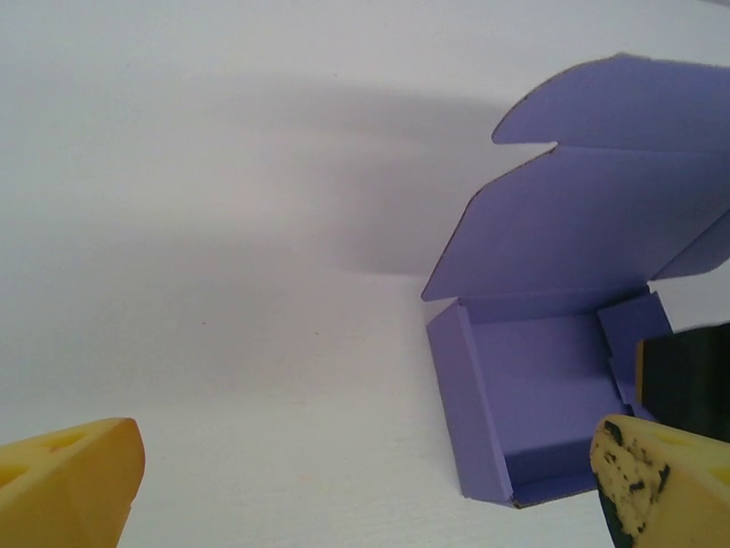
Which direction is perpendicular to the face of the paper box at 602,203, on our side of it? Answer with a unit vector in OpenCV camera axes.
(0.18, 0.83, -0.53)
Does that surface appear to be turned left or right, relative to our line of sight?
right
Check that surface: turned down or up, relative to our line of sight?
down
